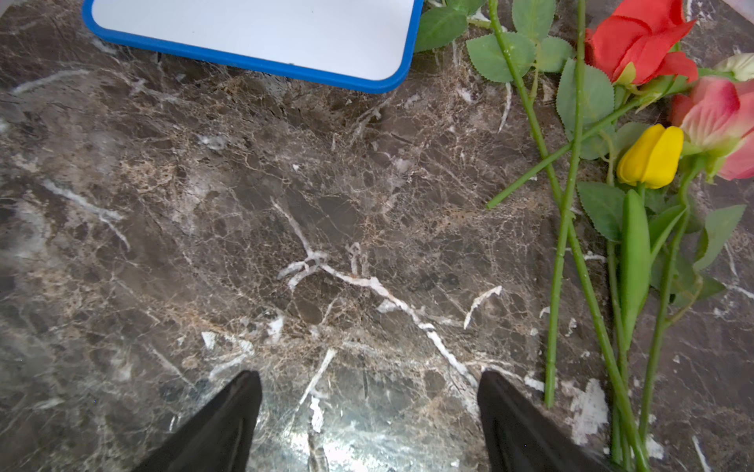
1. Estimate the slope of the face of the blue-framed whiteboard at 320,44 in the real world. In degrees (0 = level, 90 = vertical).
12 degrees
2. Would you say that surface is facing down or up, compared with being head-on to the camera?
up
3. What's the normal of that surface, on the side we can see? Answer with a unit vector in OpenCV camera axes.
[0.00, -0.17, -0.99]
